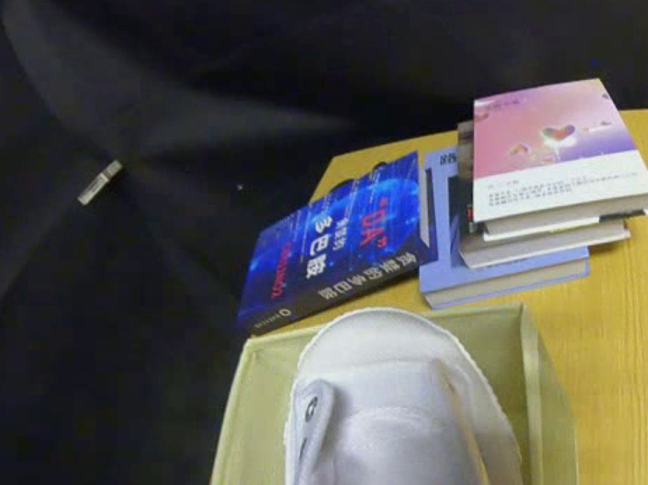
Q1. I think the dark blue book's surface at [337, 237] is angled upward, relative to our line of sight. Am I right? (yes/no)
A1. yes

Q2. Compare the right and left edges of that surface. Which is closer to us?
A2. the right edge

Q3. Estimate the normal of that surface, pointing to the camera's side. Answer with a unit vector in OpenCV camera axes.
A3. [-0.63, -0.57, -0.53]

